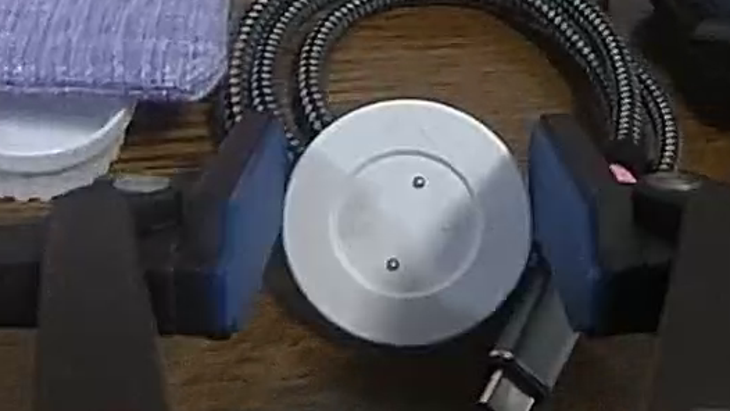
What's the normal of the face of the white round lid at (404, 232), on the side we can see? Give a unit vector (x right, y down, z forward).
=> (-0.02, -0.14, -0.99)
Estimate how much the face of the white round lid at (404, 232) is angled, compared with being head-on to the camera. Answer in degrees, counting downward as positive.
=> -7
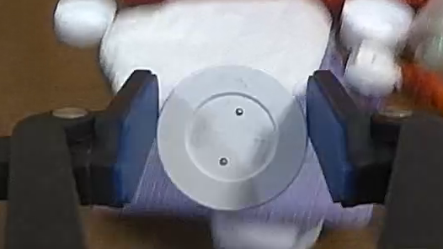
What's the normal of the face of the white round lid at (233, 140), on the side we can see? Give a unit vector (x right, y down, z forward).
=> (-0.03, -0.02, -1.00)
